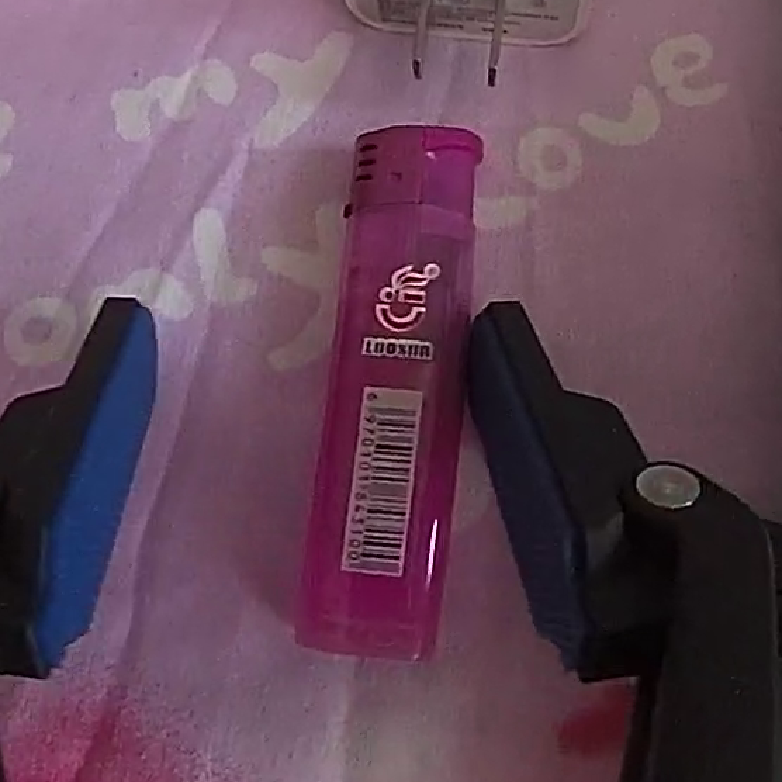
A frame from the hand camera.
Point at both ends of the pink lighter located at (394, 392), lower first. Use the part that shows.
(359, 656) and (421, 125)
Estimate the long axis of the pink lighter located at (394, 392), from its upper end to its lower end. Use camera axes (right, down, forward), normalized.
(-0.11, 0.99, -0.13)
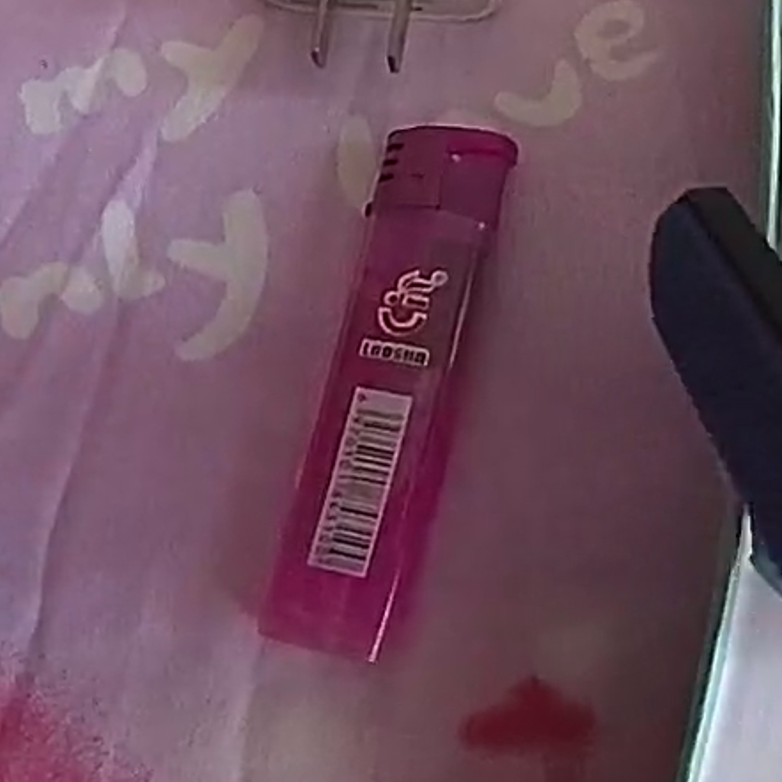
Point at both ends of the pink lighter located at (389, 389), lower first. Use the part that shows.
(318, 650) and (451, 122)
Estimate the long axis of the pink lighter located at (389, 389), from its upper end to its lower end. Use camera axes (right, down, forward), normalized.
(-0.22, 0.97, -0.13)
